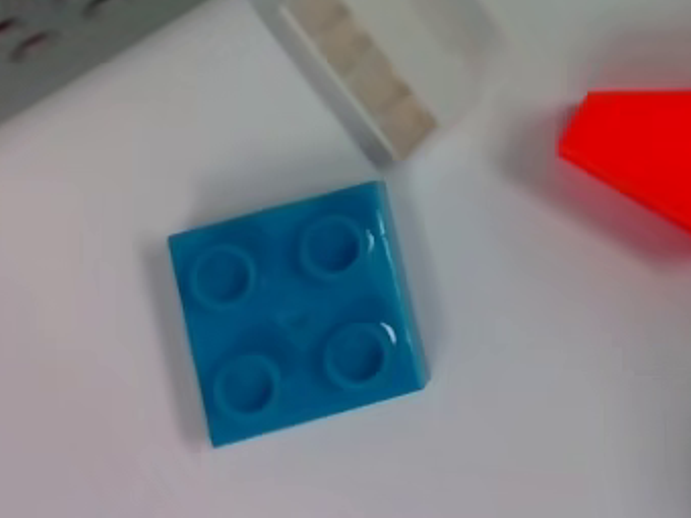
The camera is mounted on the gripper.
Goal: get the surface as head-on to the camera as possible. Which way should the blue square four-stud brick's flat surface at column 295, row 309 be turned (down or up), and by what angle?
turn it 4 degrees up
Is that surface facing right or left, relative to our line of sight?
left
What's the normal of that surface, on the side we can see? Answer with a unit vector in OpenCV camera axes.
(-0.15, 0.03, -0.99)
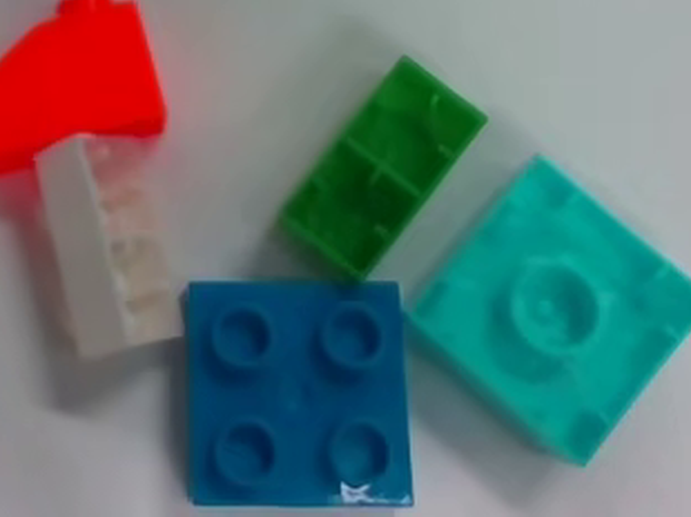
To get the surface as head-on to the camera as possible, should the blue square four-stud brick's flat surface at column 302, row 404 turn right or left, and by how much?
turn it 7 degrees left
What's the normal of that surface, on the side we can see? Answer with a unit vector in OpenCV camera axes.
(0.15, -0.11, -0.98)
